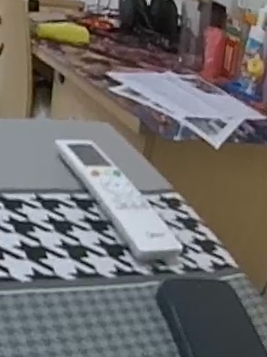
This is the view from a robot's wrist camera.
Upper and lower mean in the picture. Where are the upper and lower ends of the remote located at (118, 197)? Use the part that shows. (64, 133) and (169, 264)
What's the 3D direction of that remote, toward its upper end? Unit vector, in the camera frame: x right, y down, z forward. [-0.49, -0.50, 0.71]
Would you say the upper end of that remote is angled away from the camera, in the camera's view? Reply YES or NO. YES
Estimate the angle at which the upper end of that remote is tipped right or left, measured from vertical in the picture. left by 39°
